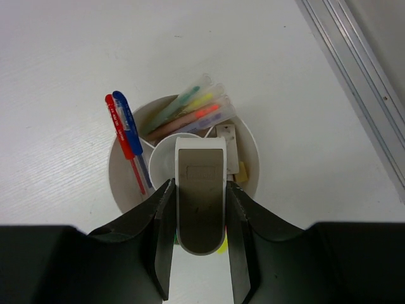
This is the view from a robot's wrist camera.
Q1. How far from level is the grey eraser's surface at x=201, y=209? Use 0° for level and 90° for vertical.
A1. 8°.

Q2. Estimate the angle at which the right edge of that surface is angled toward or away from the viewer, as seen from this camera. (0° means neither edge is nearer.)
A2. Toward by 3°.

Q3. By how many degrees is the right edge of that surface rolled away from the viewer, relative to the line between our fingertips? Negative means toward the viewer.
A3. -2

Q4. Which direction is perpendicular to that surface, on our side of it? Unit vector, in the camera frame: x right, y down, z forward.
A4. [-0.04, 0.05, -1.00]

